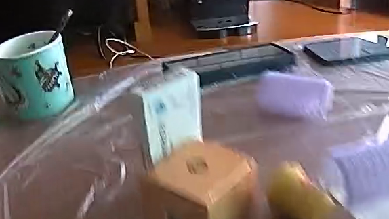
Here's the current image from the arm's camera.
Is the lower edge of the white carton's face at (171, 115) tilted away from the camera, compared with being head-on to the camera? Yes
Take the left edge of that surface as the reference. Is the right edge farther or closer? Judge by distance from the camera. Farther
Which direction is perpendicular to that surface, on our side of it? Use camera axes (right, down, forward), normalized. [0.68, 0.29, -0.67]
